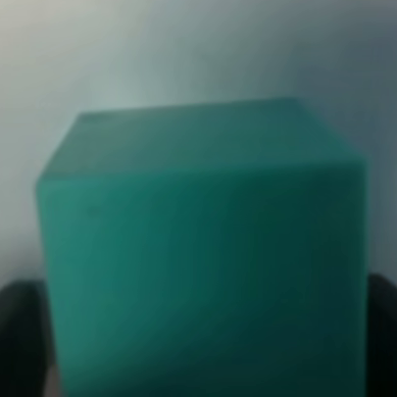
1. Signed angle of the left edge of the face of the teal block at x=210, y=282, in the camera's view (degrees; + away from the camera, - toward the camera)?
-8
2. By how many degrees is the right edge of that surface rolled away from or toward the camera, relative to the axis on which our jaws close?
3° away
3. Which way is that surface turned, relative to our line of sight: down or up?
down
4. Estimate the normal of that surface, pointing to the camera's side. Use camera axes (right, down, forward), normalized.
[0.10, 0.35, -0.93]
